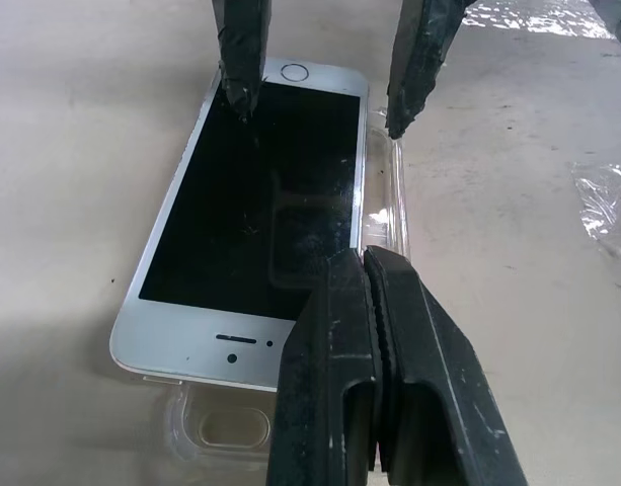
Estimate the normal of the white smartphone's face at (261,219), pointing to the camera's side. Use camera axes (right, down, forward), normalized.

x=0.07, y=-0.51, z=-0.86

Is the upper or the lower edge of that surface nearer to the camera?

lower

